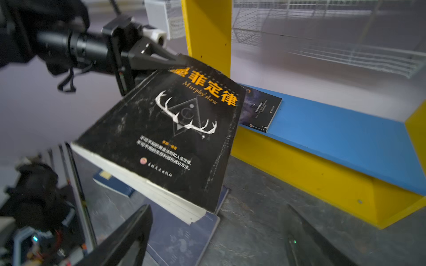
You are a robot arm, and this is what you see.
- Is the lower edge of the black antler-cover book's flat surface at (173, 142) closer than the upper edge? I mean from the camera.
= Yes
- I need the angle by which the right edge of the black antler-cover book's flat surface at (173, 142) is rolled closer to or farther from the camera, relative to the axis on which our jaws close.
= Farther from the camera by 19 degrees
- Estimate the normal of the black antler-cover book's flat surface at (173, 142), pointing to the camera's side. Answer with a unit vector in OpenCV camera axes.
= [0.31, -0.52, -0.80]
